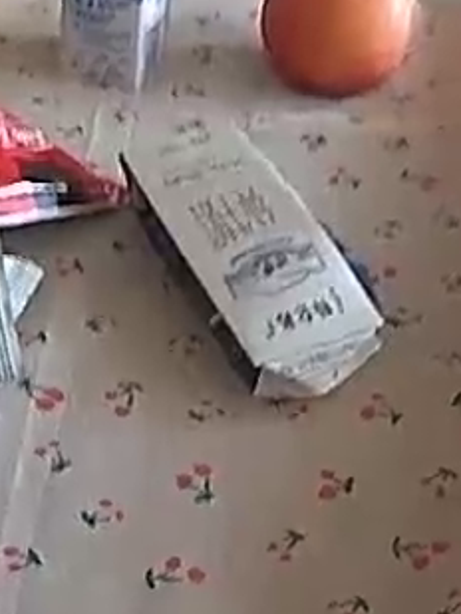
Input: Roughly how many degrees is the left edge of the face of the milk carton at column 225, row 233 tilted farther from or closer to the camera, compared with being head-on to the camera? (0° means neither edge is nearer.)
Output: Farther from the camera by 5 degrees.
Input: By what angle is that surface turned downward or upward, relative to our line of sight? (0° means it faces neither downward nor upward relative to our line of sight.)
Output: Upward by 44 degrees.
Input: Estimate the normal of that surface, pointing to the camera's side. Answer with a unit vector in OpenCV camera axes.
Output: x=-0.06, y=-0.65, z=-0.76
